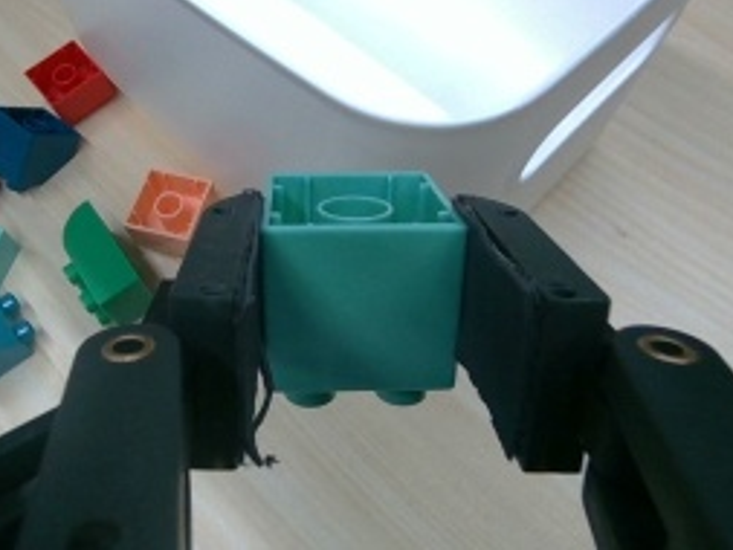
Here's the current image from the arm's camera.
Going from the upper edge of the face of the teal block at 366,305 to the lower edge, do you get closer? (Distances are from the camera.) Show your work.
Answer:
Normal (right, down, forward): x=0.11, y=0.37, z=-0.92
Result: No
